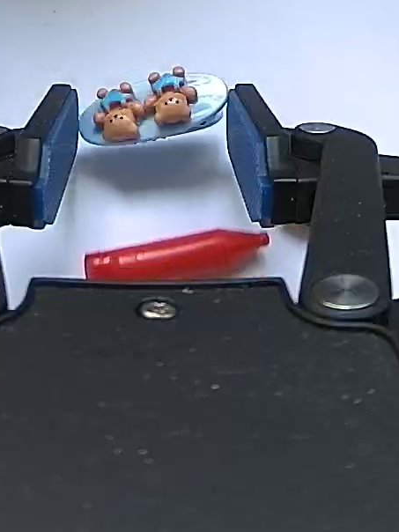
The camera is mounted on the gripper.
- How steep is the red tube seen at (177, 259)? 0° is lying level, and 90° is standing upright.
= 3°
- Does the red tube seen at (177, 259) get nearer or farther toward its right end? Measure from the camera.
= farther
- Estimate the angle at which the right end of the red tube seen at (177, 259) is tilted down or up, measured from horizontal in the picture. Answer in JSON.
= {"direction": "up", "degrees": 8}
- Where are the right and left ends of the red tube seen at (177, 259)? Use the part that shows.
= (269, 243) and (84, 269)
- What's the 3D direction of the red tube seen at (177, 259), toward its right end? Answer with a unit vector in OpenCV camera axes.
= (0.95, -0.15, 0.26)
